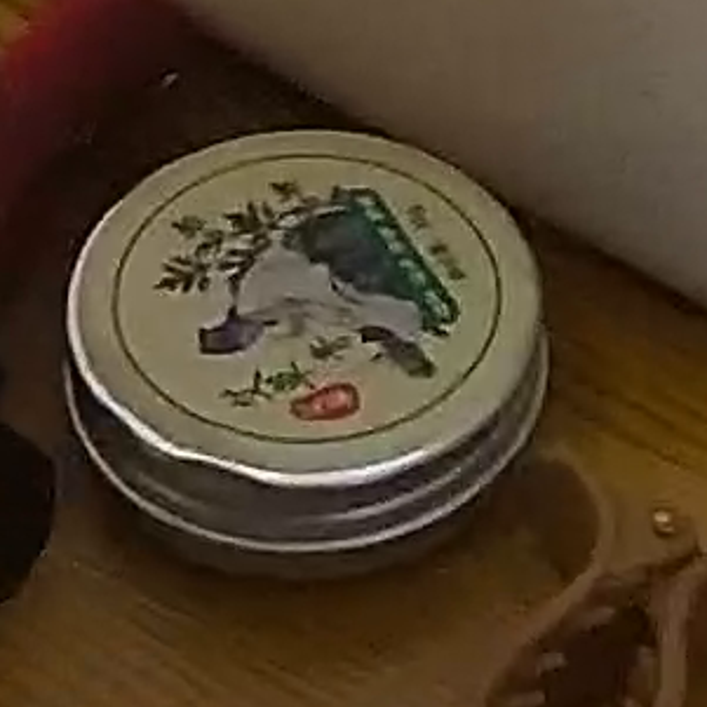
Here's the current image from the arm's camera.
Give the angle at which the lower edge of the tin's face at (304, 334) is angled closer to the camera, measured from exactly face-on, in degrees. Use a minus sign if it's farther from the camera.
39

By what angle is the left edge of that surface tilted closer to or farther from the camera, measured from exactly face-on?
3° farther

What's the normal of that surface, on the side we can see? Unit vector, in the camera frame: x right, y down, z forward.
x=-0.01, y=-0.63, z=-0.78

